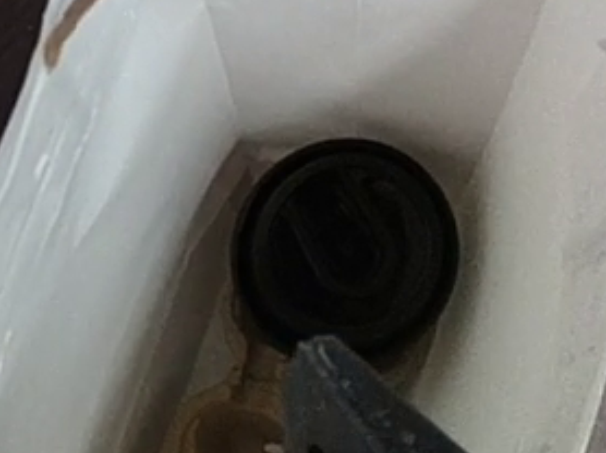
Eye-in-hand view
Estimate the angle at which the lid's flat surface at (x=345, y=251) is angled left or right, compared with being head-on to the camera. Right by 8 degrees
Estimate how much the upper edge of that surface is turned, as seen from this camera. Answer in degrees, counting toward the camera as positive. -7
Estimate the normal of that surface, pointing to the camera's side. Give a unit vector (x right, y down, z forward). x=0.08, y=-0.16, z=-0.98
